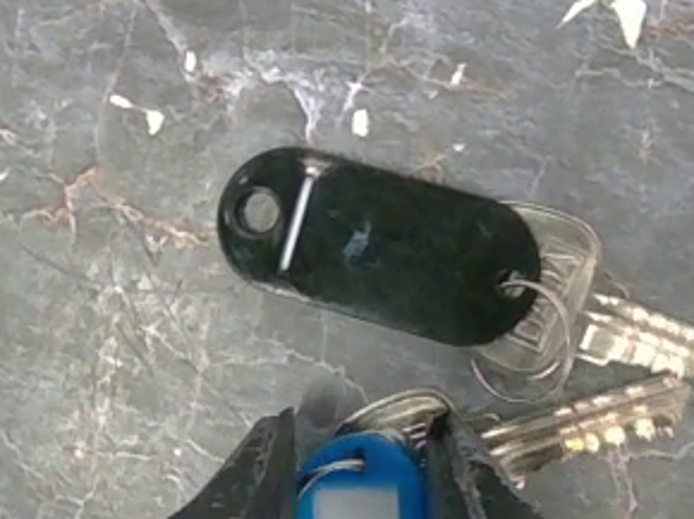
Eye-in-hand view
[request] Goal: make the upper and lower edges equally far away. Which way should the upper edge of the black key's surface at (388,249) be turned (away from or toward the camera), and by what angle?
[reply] 0°
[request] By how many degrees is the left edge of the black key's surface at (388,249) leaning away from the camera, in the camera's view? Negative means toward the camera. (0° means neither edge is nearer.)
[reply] 6
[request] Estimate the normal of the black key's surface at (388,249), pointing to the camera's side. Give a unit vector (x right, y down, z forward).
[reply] [-0.14, 0.01, -0.99]
